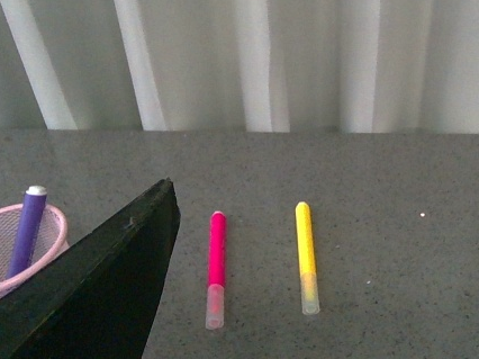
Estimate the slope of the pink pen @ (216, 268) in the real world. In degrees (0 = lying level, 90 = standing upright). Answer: 2 degrees
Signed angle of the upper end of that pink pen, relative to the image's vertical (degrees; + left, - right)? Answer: -1
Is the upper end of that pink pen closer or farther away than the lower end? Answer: farther away
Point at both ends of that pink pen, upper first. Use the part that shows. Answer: (218, 212) and (215, 329)
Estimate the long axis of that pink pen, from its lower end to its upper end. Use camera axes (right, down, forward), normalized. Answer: x=-0.03, y=-0.66, z=0.75
